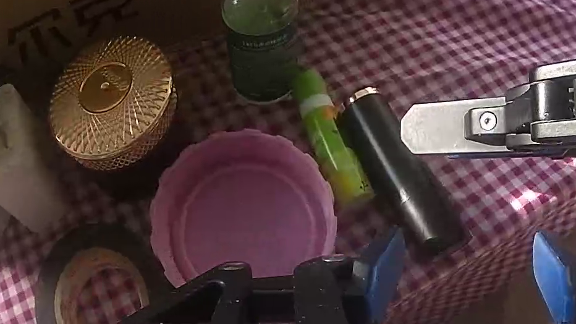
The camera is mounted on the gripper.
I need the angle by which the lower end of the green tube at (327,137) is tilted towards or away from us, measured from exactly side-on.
Towards by 29°
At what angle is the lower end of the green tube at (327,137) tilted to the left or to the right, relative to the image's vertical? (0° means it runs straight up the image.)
Right by 23°
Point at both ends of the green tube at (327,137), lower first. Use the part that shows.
(357,206) and (300,67)
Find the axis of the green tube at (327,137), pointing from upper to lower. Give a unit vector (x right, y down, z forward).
(0.31, 0.83, -0.46)
